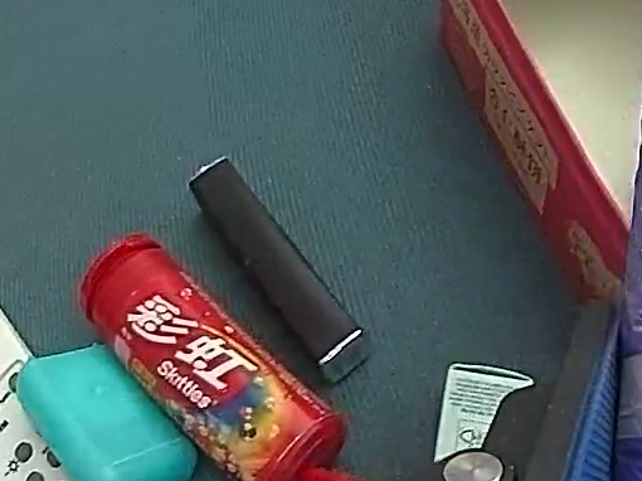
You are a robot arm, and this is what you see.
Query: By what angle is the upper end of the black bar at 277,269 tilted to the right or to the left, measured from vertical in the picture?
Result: To the left by 36 degrees.
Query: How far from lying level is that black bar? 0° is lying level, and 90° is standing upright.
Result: 0 degrees.
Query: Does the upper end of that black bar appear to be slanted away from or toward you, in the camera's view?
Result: Away from me.
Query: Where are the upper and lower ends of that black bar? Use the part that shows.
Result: 206,164 and 355,369
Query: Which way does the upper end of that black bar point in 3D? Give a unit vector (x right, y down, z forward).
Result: (-0.54, -0.66, 0.52)
